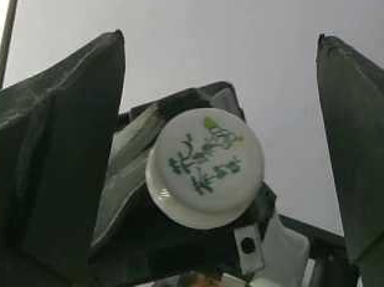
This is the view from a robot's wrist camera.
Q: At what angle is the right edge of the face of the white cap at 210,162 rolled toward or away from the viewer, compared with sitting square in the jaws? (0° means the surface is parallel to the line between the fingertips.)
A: 9 degrees away
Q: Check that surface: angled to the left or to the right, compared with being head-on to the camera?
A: right
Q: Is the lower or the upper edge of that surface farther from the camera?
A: upper
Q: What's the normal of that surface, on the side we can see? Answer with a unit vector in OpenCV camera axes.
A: x=0.11, y=-0.43, z=-0.90
